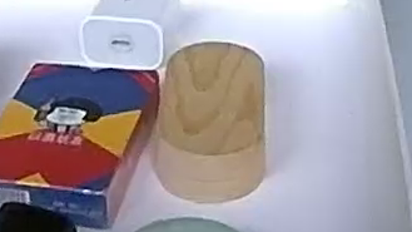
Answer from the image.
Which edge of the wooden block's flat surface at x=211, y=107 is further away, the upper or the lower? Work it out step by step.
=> Normal (right, down, forward): [0.00, -0.84, -0.54]
Result: upper
